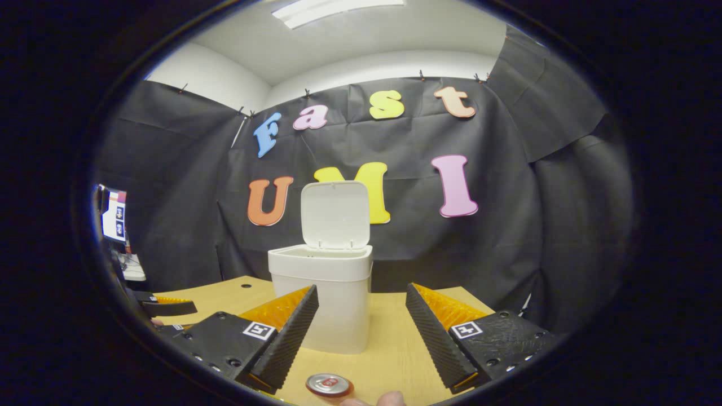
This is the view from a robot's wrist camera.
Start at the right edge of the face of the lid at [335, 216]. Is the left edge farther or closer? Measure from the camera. Farther
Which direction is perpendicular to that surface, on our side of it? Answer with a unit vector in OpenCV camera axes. x=-0.11, y=-0.03, z=-0.99
